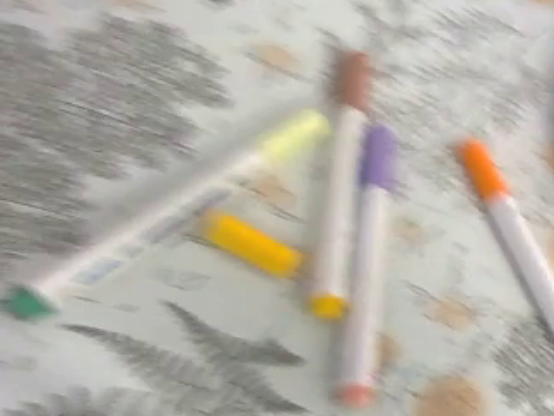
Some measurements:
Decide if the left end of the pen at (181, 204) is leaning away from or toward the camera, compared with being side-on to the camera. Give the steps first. Ends: left (11, 313); right (321, 113)
Axis, right to left (right, down, forward): x=-0.74, y=0.62, z=-0.27
Result: toward
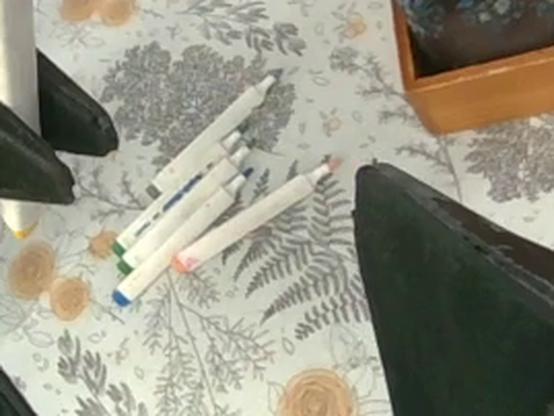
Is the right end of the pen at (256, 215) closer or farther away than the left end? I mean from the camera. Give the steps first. Ends: right (338, 162); left (174, 268)
Axis, left to right (right, down, forward): x=0.83, y=-0.54, z=-0.13
Result: closer
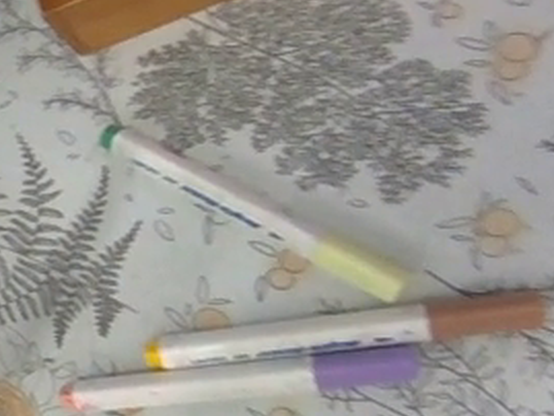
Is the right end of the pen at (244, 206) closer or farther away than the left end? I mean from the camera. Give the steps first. Ends: right (401, 291); left (103, 131)
Axis, left to right (right, down, forward): x=0.84, y=0.51, z=-0.20
Result: closer
